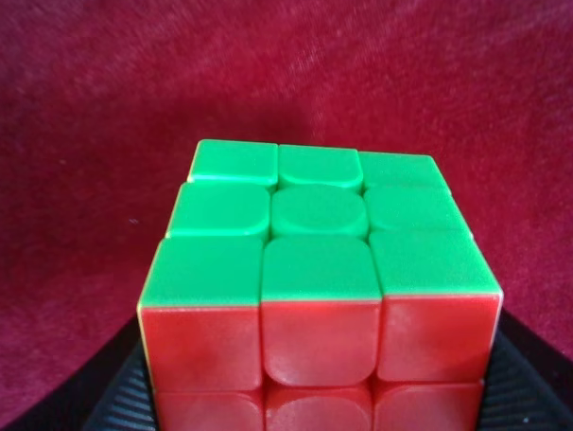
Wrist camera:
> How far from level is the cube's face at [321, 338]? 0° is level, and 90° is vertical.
13 degrees
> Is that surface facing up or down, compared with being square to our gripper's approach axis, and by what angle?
5 degrees down
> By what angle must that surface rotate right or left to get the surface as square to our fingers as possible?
turn it 3 degrees left
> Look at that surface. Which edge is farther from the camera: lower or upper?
lower
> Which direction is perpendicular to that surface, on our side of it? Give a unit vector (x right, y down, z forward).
x=0.05, y=0.49, z=-0.87
